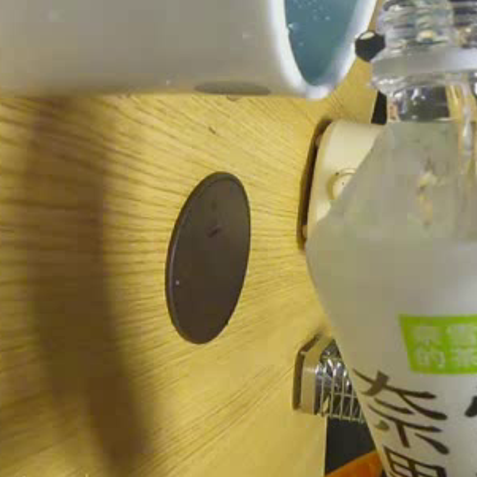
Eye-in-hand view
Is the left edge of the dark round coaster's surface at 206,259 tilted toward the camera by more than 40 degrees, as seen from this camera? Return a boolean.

True

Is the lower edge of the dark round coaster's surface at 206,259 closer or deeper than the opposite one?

Deeper.

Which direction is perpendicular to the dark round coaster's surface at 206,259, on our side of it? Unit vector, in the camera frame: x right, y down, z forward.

(0.90, 0.18, -0.40)

